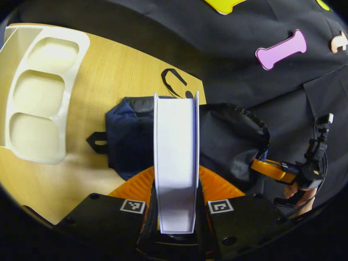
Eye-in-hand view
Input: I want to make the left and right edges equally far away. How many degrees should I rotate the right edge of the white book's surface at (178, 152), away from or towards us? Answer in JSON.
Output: {"turn": "towards", "degrees": 2}
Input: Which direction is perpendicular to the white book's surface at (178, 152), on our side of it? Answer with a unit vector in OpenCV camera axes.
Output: (0.00, 0.00, -1.00)
